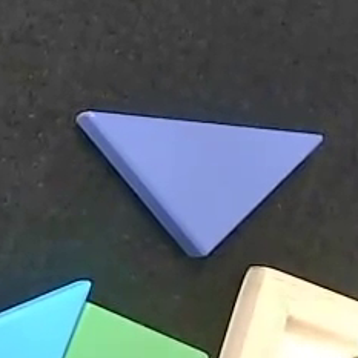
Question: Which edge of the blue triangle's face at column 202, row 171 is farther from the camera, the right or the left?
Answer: The right edge.

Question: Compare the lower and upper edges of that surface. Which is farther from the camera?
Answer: The upper edge.

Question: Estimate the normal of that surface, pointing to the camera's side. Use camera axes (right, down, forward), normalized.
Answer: x=0.48, y=-0.11, z=-0.87

